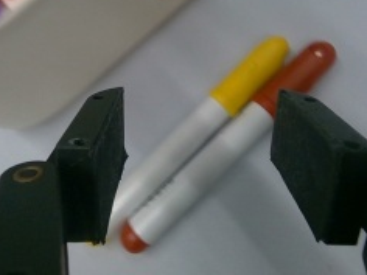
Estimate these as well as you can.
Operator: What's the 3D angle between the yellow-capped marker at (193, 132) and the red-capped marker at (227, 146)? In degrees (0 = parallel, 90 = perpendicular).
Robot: 1°
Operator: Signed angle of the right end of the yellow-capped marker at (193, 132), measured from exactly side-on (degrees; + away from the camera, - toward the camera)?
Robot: 3
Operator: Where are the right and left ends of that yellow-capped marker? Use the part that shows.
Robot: (285, 40) and (97, 227)
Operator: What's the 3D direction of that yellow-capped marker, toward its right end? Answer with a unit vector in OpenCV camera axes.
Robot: x=0.71, y=-0.70, z=0.02
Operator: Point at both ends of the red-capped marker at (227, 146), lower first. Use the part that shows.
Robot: (127, 249) and (327, 41)
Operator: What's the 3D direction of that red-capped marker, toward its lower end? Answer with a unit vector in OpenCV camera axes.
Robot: x=-0.70, y=0.71, z=-0.04
